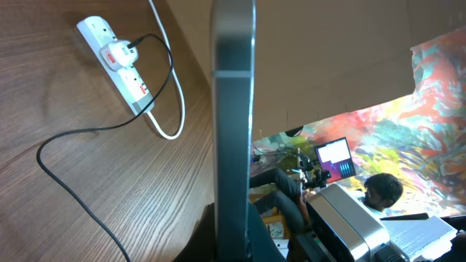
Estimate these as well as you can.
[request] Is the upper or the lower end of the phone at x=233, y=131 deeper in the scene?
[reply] Lower.
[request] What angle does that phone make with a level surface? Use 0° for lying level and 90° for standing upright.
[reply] 23°.
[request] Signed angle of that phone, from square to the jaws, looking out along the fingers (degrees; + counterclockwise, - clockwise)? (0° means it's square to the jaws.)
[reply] -1
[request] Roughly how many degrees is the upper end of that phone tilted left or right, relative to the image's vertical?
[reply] Right by 1°.
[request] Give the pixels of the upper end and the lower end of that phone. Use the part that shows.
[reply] x=236, y=0 and x=230, y=261
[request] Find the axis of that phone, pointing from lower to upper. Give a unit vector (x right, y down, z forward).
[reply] [0.02, -0.94, -0.33]
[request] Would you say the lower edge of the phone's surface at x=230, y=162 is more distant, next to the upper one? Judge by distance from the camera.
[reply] Yep.
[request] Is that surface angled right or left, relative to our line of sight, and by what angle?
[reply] Right by 2°.
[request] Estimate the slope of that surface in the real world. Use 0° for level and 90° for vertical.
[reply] 72°.
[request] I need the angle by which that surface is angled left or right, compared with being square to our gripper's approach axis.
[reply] Right by 3°.
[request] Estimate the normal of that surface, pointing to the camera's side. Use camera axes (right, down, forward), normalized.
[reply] [0.04, 0.32, -0.95]
